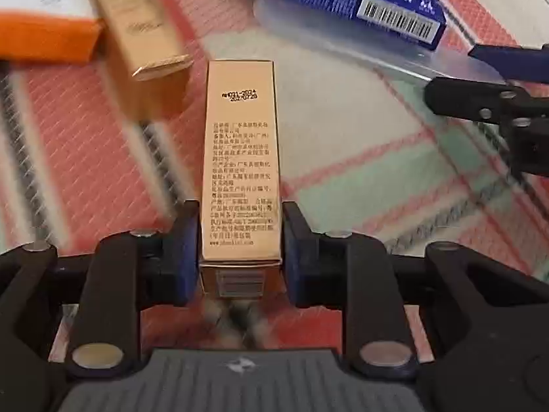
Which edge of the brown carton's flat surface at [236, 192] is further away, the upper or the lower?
upper
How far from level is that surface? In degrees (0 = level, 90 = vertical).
13°
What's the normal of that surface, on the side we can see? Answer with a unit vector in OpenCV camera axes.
[0.04, -0.50, -0.87]
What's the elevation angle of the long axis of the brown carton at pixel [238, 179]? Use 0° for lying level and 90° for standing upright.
3°
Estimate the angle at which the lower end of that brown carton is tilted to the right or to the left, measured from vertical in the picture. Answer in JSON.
{"direction": "left", "degrees": 1}
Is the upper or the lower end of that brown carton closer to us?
lower
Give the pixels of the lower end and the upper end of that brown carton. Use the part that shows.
[236, 298] and [240, 60]
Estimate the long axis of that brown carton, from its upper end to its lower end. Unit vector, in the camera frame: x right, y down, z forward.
[0.03, 0.87, -0.48]
